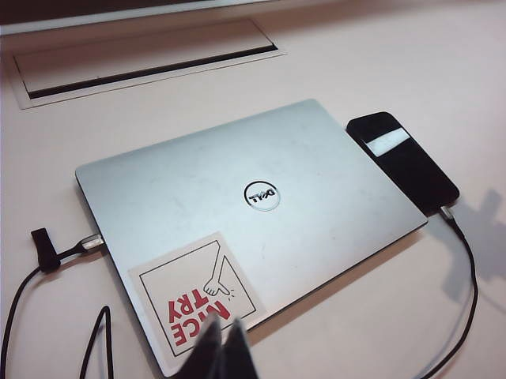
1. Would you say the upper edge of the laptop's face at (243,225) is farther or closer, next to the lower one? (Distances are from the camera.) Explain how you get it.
Normal (right, down, forward): x=0.17, y=-0.59, z=-0.79
Result: Farther
